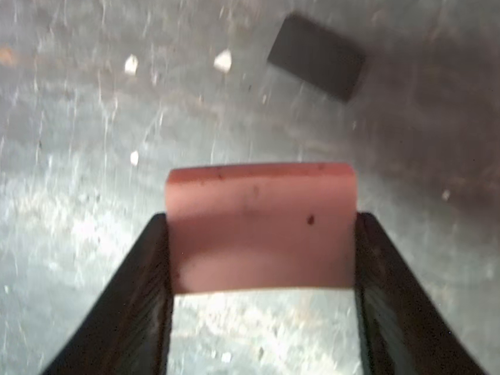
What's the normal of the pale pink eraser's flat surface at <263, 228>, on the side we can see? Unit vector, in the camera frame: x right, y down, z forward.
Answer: [-0.02, 0.38, -0.92]
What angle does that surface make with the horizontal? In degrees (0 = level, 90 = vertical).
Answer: 11°
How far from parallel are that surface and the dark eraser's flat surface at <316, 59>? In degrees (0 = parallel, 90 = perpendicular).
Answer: 11°
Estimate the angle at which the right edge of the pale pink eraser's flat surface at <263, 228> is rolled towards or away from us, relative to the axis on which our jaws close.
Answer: 1° away
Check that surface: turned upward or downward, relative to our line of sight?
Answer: down
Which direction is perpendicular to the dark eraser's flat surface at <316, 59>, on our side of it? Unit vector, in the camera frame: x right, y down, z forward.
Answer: [-0.06, 0.20, -0.98]
